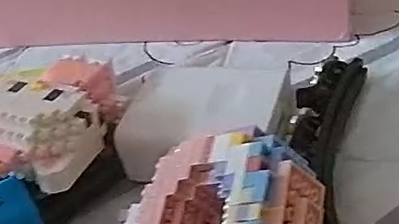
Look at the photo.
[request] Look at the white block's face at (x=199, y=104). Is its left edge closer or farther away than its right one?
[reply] farther away
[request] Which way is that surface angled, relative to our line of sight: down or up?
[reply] up
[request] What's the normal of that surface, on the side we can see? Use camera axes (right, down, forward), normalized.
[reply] x=-0.19, y=-0.74, z=-0.65
